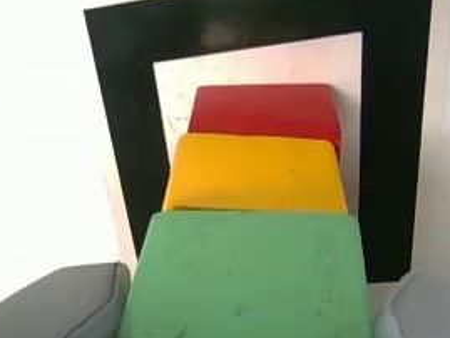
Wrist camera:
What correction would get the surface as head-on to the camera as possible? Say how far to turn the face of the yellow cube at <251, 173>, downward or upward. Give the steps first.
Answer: Normal (right, down, forward): (0.03, -0.88, -0.47)
Result: Turn it down by 62 deg.
